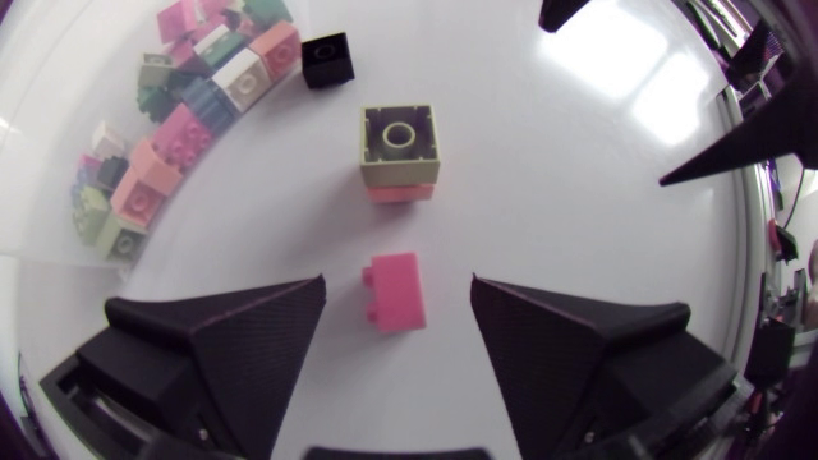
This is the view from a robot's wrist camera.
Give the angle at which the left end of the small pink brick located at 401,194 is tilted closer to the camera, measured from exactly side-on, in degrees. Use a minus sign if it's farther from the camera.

-5

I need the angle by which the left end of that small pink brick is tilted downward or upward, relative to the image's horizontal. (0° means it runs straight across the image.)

Down by 4°.

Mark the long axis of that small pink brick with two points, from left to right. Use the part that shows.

367,196 and 434,192

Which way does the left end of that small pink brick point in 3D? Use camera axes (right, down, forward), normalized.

x=-1.00, y=0.06, z=0.07

